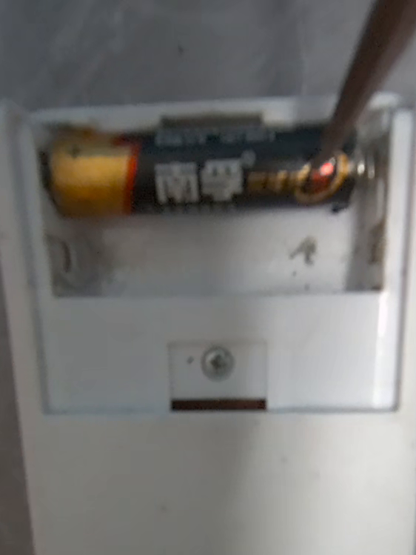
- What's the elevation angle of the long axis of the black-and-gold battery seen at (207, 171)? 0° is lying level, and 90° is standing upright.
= 12 deg
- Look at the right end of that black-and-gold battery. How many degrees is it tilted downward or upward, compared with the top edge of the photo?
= upward by 1 deg
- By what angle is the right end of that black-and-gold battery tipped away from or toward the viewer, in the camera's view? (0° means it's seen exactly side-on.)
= toward the viewer by 8 deg
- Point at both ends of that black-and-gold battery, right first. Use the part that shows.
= (367, 168) and (43, 175)
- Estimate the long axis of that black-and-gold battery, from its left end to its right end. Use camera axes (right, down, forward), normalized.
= [0.99, -0.01, -0.13]
